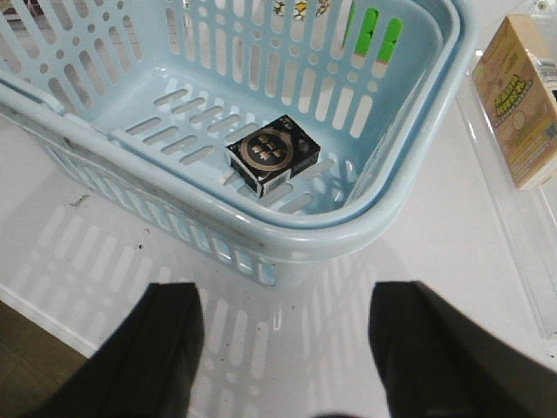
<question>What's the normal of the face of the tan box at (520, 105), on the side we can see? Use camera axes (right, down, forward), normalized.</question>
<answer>[-0.99, 0.04, -0.11]</answer>
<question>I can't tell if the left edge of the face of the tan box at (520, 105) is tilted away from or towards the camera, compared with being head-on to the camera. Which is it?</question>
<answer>away</answer>
